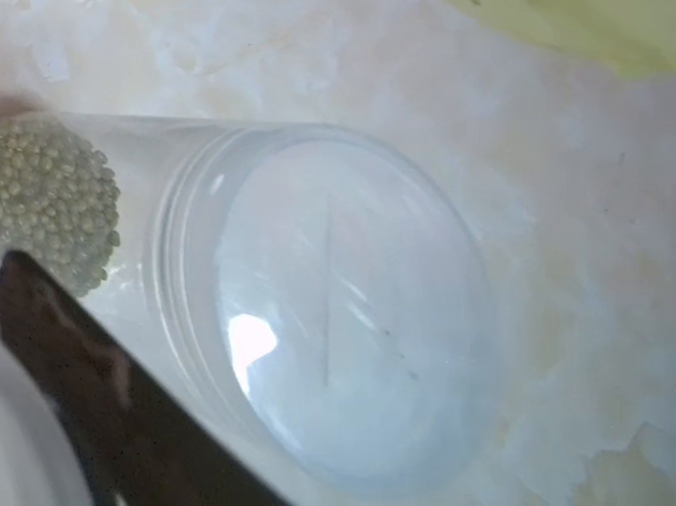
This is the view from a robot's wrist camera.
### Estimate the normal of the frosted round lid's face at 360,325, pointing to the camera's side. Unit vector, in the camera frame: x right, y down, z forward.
(0.67, 0.03, -0.74)

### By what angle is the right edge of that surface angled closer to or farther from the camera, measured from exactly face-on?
farther from the camera by 43 degrees

